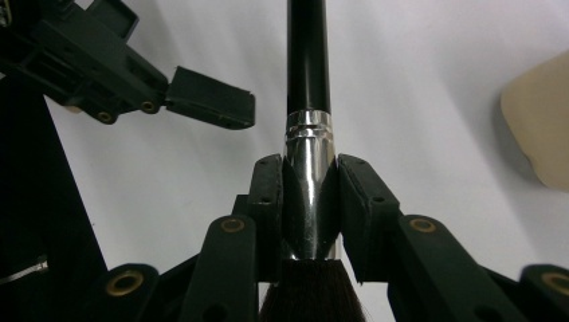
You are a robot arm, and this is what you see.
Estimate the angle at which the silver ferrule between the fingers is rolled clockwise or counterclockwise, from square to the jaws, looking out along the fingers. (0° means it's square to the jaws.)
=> 0 deg
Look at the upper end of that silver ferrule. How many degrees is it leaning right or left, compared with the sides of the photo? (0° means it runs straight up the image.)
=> 1 deg left
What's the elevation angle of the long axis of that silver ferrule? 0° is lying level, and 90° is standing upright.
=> 9 deg
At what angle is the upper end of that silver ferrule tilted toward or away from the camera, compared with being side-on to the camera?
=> 10 deg away
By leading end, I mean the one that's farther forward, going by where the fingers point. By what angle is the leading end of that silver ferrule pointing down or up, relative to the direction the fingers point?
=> 58 deg up
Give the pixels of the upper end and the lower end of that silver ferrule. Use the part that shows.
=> (308, 110) and (310, 259)
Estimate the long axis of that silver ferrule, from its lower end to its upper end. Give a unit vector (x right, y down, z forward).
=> x=0.01, y=-0.97, z=0.24
